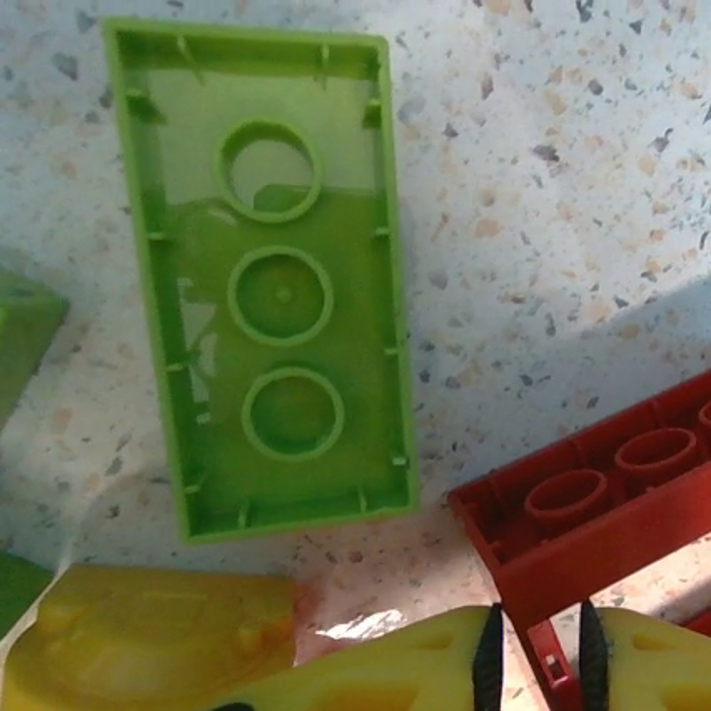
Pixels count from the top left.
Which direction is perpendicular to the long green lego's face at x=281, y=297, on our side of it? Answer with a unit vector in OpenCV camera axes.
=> [0.02, 0.10, -0.99]
